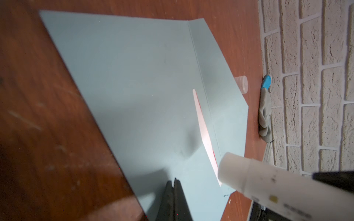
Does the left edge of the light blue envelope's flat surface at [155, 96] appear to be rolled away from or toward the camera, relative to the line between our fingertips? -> Toward.
